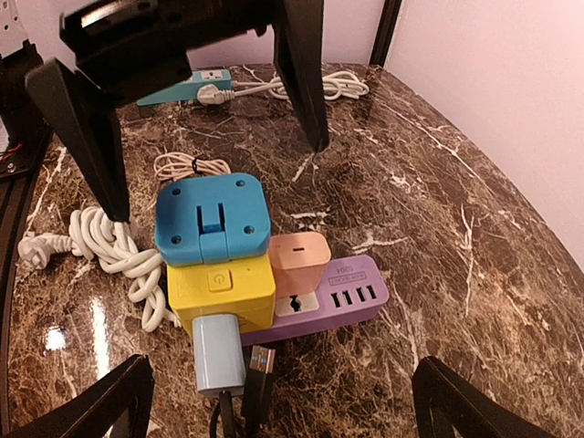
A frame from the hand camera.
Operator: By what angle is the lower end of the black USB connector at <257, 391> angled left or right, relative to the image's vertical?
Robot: left by 9 degrees
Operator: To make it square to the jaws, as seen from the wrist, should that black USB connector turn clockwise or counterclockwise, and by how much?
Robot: turn it counterclockwise by 11 degrees
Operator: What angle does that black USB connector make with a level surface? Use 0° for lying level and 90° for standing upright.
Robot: 31 degrees
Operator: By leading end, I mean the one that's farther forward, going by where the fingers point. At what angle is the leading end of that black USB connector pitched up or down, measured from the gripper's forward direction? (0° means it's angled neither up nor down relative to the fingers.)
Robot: up by 53 degrees
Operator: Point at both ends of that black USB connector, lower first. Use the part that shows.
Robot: <250, 436> and <264, 347>
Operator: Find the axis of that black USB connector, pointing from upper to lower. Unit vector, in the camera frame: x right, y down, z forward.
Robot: [-0.14, 0.97, -0.20]
